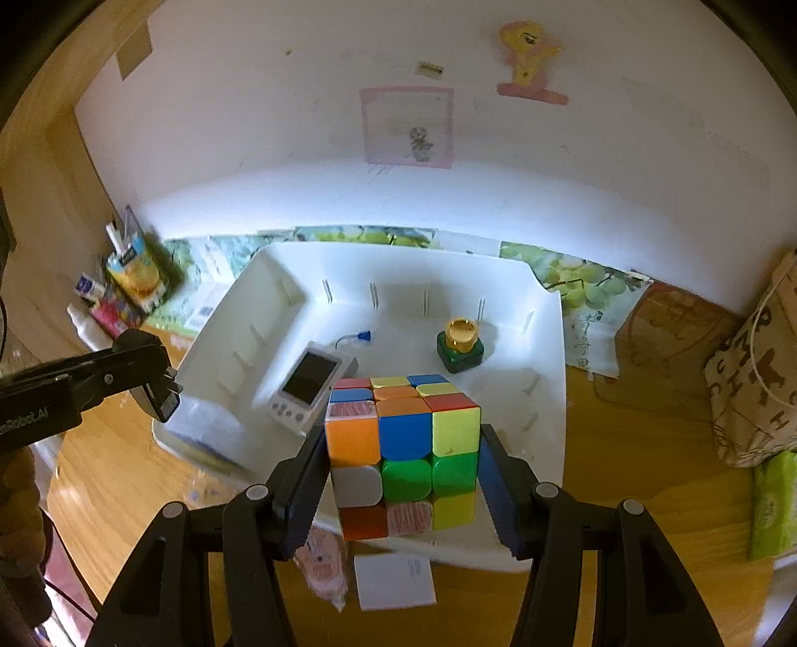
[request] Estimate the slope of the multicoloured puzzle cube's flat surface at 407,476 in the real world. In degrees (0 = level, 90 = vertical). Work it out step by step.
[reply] Normal (right, down, forward): x=0.12, y=0.01, z=-0.99
Up: x=-0.10, y=-0.63, z=-0.77
Result: 42°.
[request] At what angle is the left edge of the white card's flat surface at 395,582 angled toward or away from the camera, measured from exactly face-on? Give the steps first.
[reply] Normal (right, down, forward): x=-0.11, y=-0.63, z=-0.77
Result: Away by 7°.
